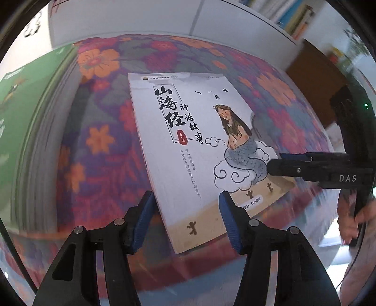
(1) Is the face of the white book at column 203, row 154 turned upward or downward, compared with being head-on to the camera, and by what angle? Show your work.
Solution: Normal (right, down, forward): (0.27, -0.45, -0.85)
Result: Upward by 28 degrees
